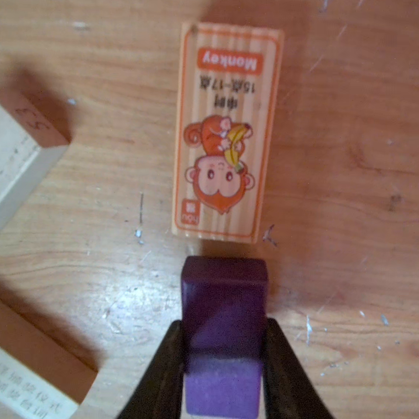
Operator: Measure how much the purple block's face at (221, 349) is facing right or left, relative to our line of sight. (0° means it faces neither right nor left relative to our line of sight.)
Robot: 5 degrees left.
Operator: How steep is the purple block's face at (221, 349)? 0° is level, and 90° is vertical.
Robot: 2 degrees.
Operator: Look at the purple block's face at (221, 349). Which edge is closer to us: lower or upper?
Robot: The upper edge.
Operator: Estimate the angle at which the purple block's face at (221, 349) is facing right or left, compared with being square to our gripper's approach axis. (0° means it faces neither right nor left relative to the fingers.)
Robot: 3 degrees left.
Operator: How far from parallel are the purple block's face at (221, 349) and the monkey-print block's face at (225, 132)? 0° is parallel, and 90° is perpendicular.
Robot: 2 degrees.
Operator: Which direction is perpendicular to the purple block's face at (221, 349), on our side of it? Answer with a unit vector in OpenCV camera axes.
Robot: (-0.11, 0.28, -0.95)
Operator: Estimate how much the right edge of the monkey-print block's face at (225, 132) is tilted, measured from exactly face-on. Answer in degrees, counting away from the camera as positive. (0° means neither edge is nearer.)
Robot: -3
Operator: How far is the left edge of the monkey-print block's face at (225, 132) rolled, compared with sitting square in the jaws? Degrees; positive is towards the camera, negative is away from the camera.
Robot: -2
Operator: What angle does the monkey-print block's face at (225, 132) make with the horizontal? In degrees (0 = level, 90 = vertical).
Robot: 1 degree.
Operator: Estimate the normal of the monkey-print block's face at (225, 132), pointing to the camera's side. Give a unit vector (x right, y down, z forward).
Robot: (-0.11, 0.30, -0.95)
